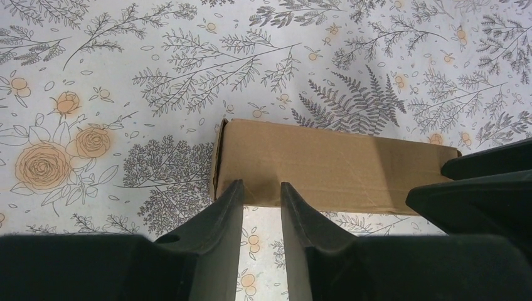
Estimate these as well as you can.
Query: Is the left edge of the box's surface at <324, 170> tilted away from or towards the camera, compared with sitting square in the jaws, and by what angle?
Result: Towards by 15 deg
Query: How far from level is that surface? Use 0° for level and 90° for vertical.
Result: 4 deg
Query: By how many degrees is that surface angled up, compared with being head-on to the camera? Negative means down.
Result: 7
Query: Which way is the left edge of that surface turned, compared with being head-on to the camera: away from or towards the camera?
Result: Towards
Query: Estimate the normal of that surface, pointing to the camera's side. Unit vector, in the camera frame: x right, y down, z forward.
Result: x=0.26, y=-0.18, z=-0.95
